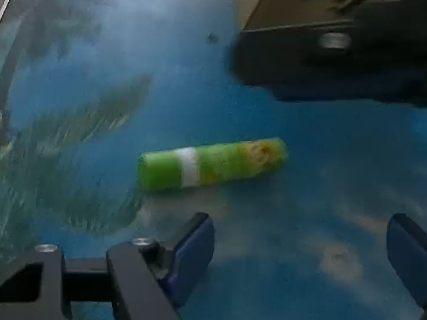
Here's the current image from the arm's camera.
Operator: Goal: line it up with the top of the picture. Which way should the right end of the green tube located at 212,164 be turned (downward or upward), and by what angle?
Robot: turn it 8° downward
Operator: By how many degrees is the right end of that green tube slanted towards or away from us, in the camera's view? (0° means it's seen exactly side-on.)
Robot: 27° away from us
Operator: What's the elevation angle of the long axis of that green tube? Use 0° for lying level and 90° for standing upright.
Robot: 1°
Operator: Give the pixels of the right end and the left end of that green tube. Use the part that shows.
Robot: 287,153 and 138,175
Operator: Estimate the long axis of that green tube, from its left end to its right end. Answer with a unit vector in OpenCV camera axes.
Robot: (0.88, -0.13, 0.45)
